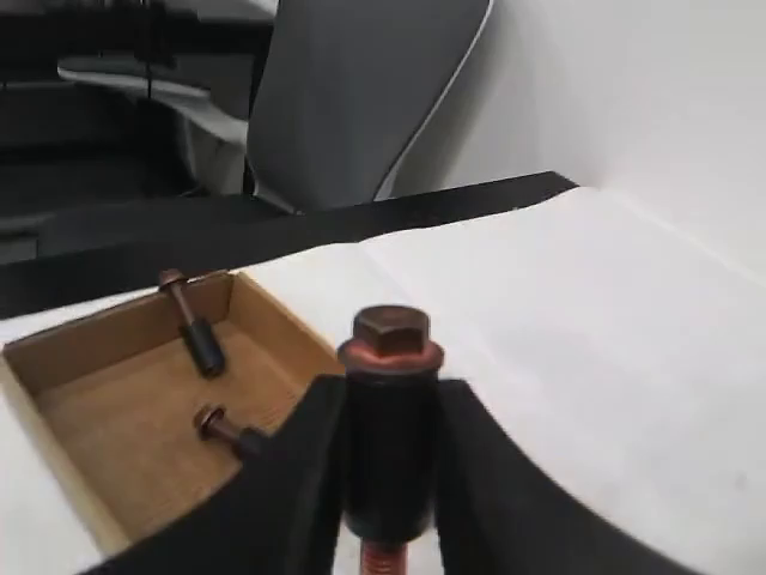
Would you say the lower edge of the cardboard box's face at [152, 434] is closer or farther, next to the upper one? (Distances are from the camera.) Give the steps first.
Normal (right, down, forward): [0.18, -0.81, -0.56]
Result: Closer
